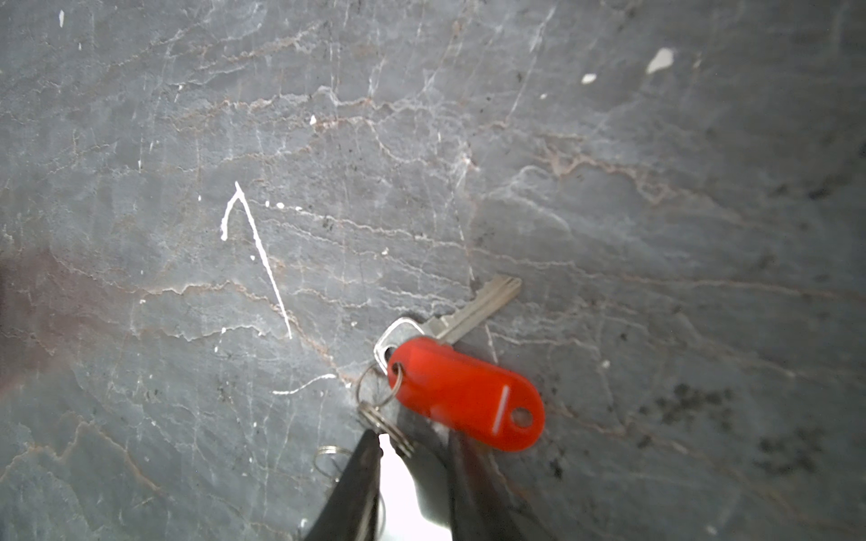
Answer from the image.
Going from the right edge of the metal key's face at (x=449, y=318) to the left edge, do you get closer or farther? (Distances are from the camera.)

Farther

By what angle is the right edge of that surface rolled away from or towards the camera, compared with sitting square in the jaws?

22° towards

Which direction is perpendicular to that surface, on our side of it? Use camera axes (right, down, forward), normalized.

(-0.31, -0.02, -0.95)

